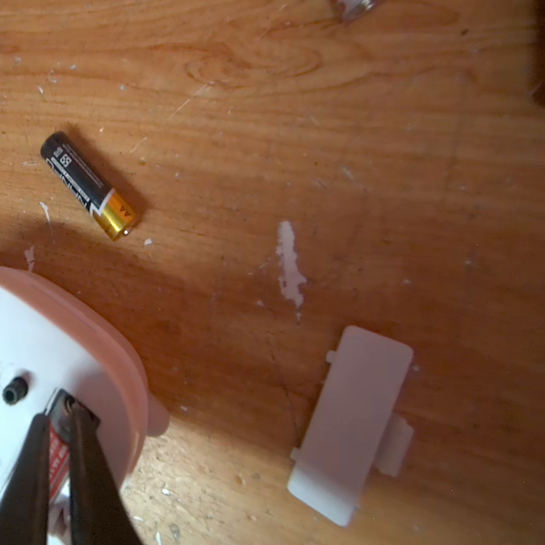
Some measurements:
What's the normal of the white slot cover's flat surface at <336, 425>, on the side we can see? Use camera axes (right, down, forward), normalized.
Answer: x=-0.04, y=-0.06, z=-1.00
